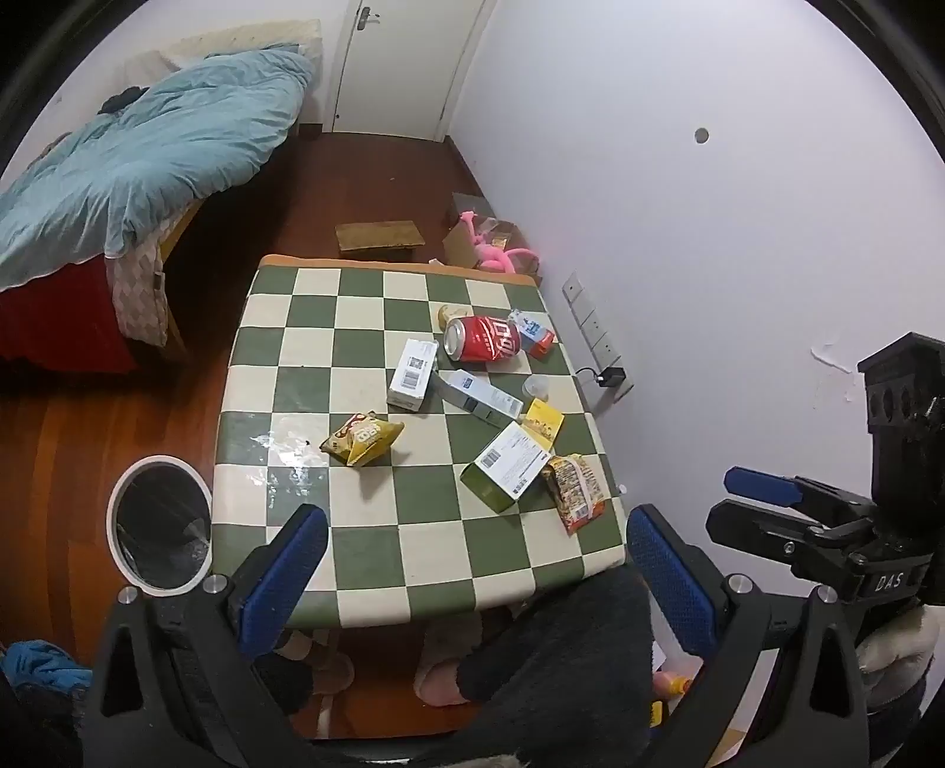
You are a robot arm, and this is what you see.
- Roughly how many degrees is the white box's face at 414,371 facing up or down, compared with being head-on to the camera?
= up by 36 degrees
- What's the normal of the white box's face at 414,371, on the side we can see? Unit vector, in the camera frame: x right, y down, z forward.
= (0.29, -0.55, -0.78)
